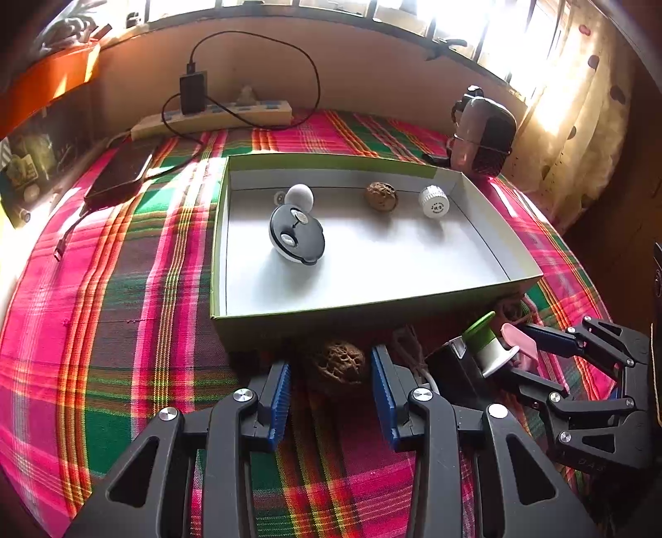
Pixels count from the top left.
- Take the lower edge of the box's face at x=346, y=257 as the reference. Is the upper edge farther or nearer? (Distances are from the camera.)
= farther
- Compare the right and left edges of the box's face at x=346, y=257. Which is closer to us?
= the left edge
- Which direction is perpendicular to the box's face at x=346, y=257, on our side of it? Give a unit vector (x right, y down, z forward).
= x=0.18, y=-0.62, z=-0.76
